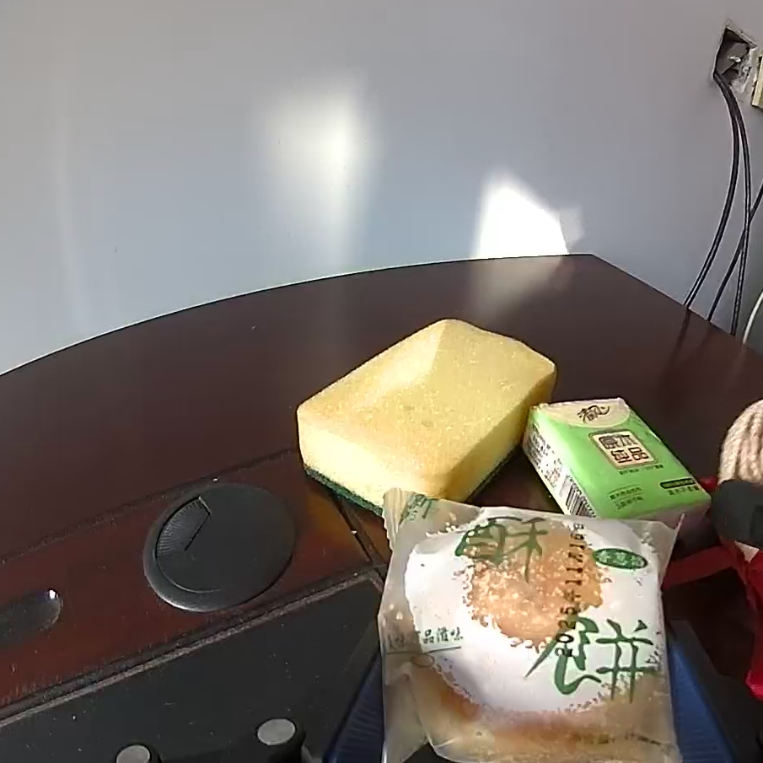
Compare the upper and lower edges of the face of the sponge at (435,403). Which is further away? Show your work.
Normal (right, down, forward): x=0.00, y=-0.83, z=-0.56
Result: Upper.

